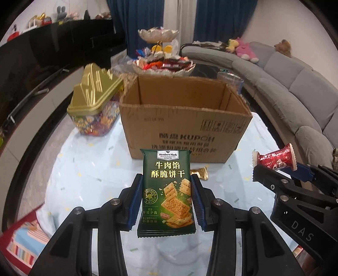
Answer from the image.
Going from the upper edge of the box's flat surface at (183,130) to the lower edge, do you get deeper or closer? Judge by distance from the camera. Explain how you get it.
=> Normal (right, down, forward): [-0.04, 0.73, -0.68]
Result: Deeper
